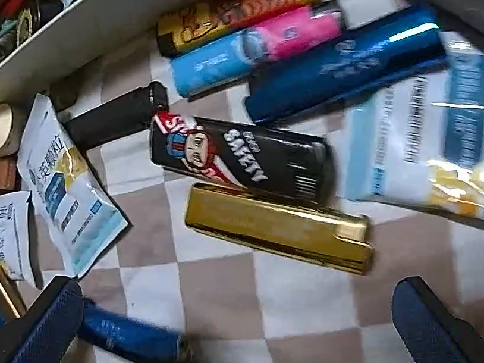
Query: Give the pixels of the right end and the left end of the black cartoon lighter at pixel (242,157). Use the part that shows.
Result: (337,180) and (147,135)
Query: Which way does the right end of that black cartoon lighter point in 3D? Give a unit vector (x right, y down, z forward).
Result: (0.88, 0.23, -0.42)
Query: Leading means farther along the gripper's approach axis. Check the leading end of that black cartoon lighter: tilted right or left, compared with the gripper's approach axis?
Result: Left.
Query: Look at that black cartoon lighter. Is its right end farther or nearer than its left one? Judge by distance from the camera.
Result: Nearer.
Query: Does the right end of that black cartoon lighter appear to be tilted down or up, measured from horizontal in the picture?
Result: Down.
